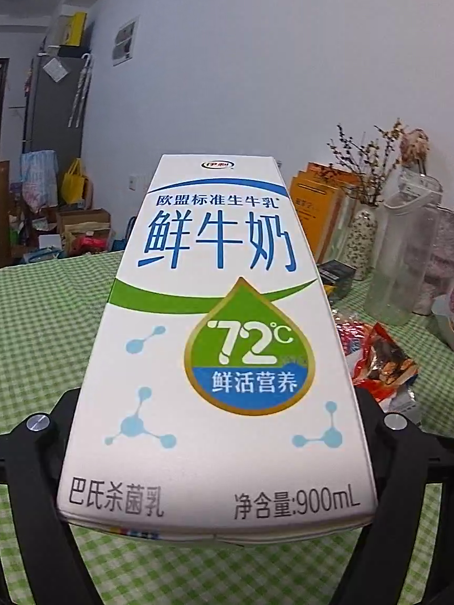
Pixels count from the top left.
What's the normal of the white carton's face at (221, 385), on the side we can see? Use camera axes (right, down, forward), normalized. [0.04, -0.67, -0.74]
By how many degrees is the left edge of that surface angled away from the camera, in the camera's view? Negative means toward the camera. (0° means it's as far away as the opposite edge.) -2
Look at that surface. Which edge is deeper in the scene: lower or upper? Upper.
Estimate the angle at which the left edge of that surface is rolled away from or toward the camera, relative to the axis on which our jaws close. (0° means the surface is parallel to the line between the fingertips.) 0°.
